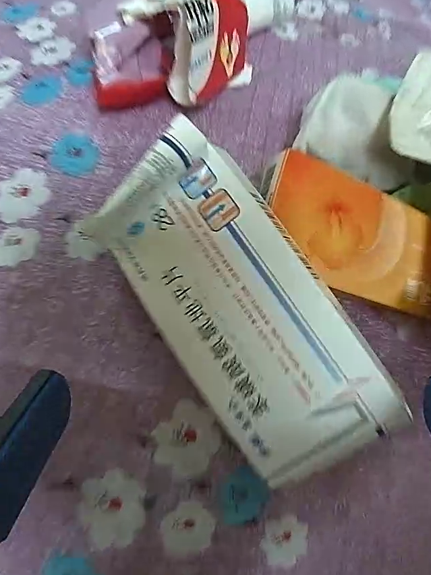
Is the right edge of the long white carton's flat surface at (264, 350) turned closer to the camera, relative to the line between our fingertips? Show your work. Normal (right, down, forward): x=-0.29, y=-0.05, z=-0.96
Line between the fingertips: x=1.00, y=0.01, z=-0.06
Result: Yes.
